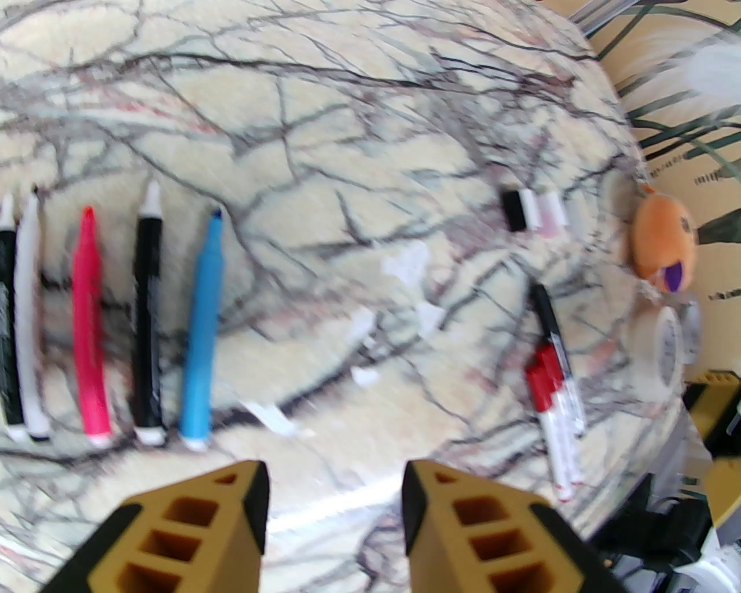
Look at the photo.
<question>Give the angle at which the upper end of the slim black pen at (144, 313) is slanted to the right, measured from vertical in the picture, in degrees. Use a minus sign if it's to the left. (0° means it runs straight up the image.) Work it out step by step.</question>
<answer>Ends: upper (156, 181); lower (149, 445)
Result: 1</answer>
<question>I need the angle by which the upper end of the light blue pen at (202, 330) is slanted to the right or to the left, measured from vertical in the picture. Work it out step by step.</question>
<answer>Ends: upper (220, 209); lower (194, 450)
Result: right by 6 degrees</answer>
